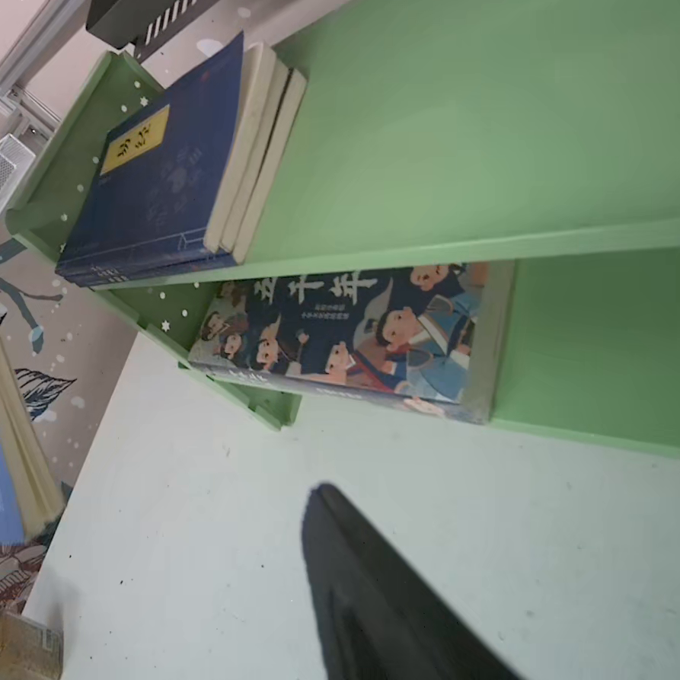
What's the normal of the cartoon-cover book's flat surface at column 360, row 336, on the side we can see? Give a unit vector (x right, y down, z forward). [-0.53, -0.47, -0.70]
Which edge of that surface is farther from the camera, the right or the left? left
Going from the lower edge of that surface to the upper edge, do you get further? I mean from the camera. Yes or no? yes
